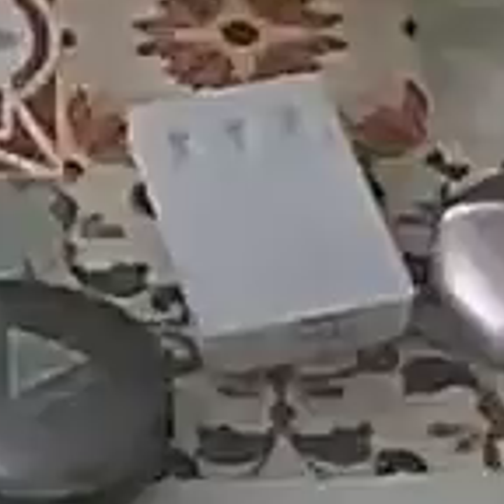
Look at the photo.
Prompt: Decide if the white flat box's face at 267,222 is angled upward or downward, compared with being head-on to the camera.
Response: Upward.

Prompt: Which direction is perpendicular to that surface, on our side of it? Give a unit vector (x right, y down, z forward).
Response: (0.04, -0.68, -0.73)

